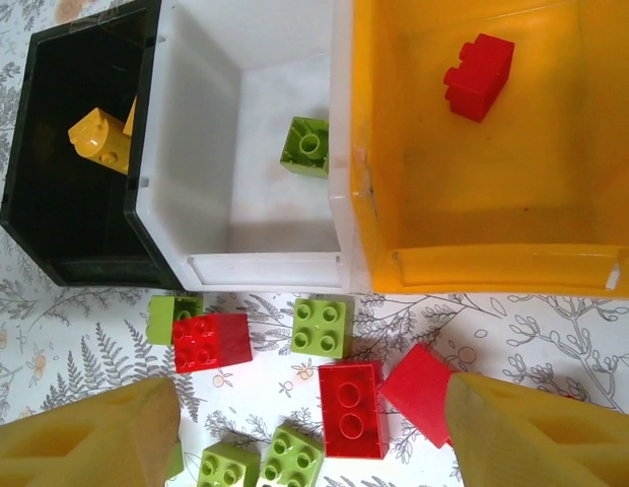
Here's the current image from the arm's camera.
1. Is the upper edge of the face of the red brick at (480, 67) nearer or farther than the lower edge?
Farther
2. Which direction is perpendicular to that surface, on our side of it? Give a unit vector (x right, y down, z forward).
[-0.36, -0.19, -0.91]
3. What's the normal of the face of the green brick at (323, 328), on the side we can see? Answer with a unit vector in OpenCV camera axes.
[-0.34, -0.16, -0.93]
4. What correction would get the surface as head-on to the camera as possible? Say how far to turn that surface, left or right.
Turn it 19° right
